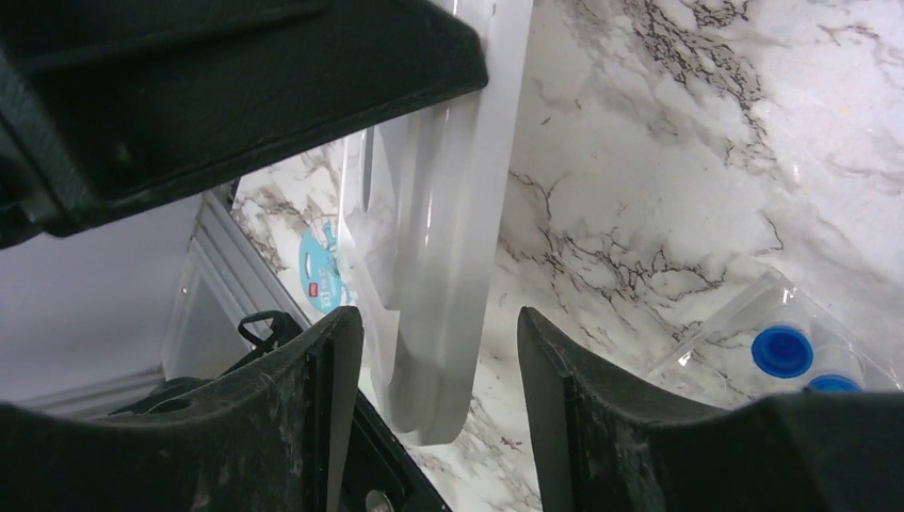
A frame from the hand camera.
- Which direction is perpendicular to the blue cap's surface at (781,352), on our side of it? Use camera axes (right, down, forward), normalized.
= x=-0.64, y=-0.04, z=-0.77
